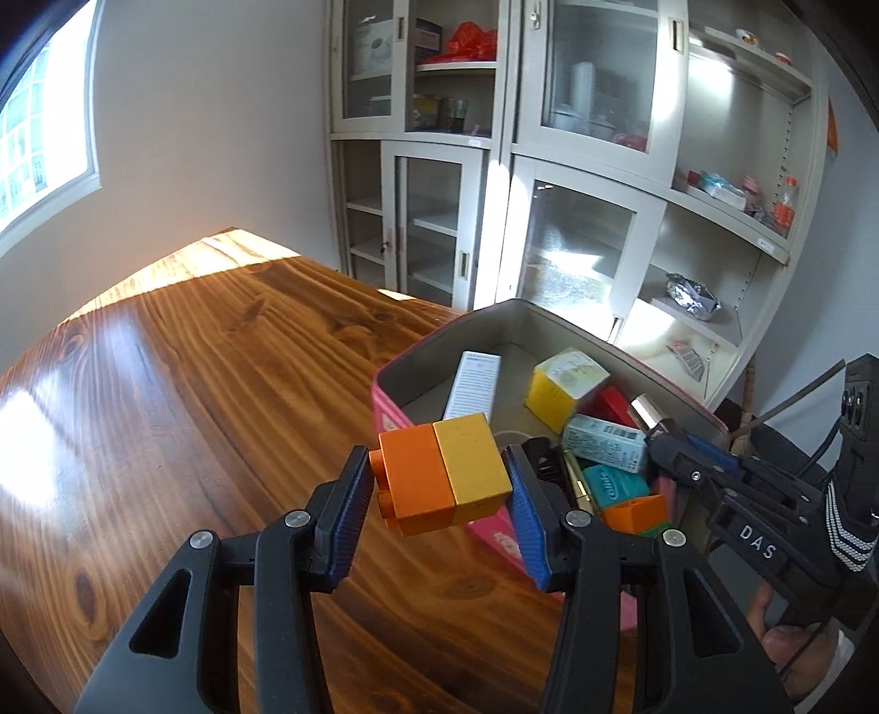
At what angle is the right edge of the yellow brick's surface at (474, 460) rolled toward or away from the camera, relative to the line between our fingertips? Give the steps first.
Normal (right, down, forward): (0.03, -0.67, -0.74)
Line between the fingertips: (1.00, 0.01, 0.03)
Result: 0°
